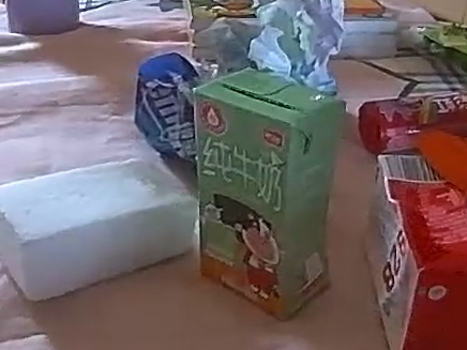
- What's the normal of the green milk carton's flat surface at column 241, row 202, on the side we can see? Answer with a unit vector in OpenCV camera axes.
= (-0.67, 0.38, -0.64)
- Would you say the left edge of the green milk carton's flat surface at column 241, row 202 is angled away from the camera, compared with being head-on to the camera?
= yes
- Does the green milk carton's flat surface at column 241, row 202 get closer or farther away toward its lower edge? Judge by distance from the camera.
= farther away
